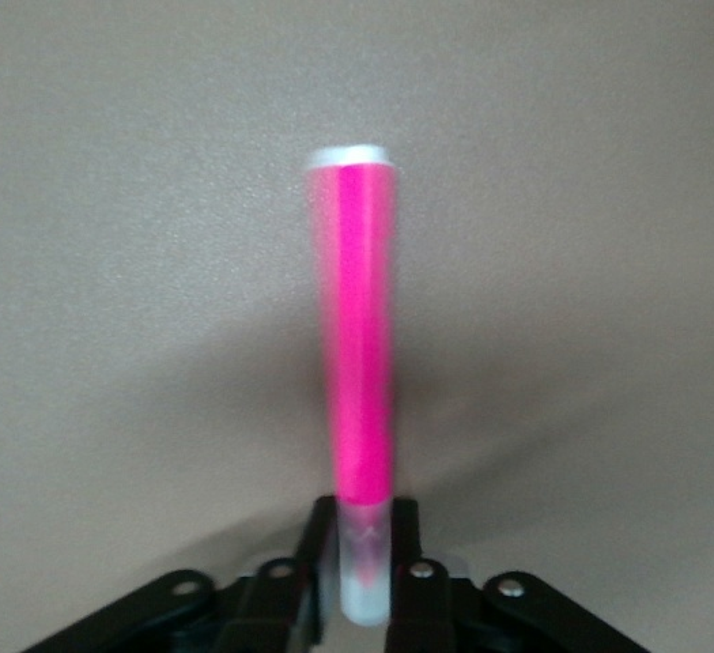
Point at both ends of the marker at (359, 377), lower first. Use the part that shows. (368, 625) and (350, 146)
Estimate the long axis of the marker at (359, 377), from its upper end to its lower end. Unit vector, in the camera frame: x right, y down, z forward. [0.04, 1.00, 0.09]
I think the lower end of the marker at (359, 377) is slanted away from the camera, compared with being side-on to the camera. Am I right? yes
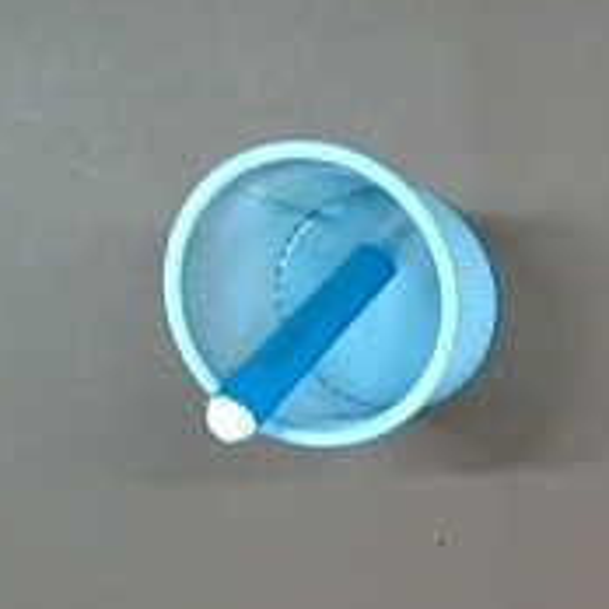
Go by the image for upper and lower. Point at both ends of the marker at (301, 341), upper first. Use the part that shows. (384, 248) and (218, 434)
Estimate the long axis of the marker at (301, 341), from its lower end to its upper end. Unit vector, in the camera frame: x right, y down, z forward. [0.48, -0.51, 0.71]
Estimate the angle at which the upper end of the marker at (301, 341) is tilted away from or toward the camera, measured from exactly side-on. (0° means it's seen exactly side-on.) away from the camera by 45°
